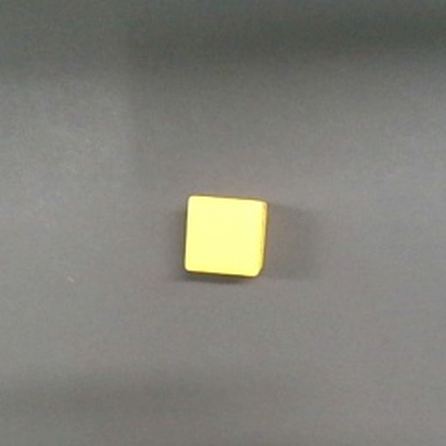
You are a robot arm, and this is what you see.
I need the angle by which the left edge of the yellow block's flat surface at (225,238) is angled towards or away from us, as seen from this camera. 4 degrees away from us
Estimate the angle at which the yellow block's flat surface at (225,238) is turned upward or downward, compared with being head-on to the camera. 2 degrees downward
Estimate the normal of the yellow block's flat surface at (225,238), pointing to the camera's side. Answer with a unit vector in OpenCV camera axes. [-0.08, 0.01, -1.00]
